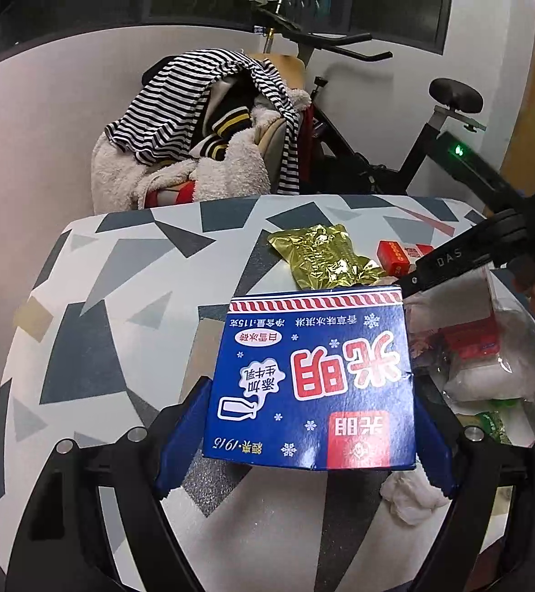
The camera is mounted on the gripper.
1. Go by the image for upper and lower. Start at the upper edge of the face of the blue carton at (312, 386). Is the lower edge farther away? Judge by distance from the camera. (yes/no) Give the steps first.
Normal (right, down, forward): [-0.27, -0.58, -0.77]
Result: No
